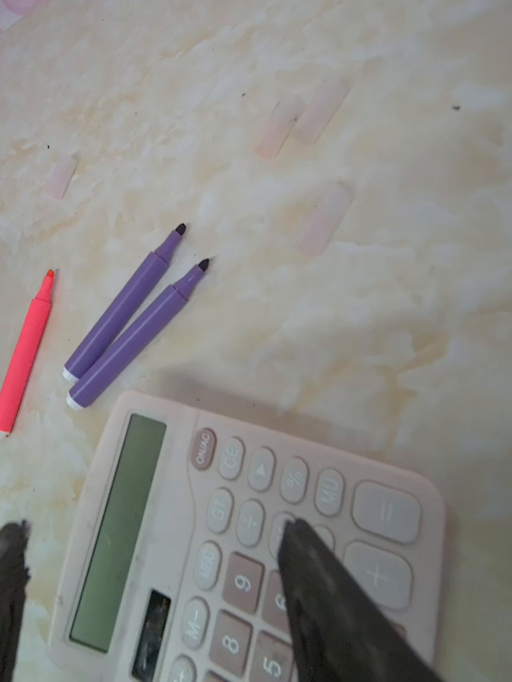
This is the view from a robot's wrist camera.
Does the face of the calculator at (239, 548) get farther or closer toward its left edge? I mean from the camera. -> Farther.
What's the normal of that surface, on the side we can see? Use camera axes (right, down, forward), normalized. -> (-0.19, -0.28, -0.94)
